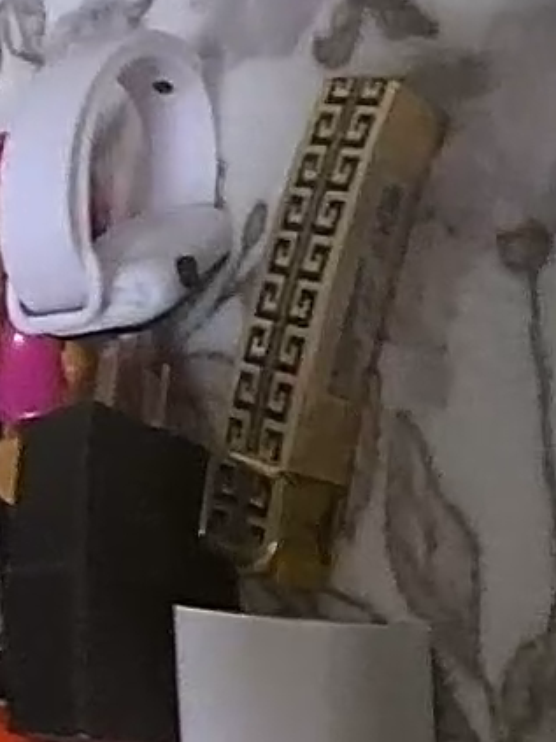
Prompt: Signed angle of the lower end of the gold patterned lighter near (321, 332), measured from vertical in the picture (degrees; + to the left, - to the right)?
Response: 10

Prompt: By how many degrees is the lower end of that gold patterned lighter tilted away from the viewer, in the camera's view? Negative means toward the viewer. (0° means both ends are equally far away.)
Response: -8

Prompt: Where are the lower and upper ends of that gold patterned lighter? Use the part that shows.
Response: (292, 598) and (383, 73)

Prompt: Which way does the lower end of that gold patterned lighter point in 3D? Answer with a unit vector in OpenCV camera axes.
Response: [-0.18, 0.98, -0.09]

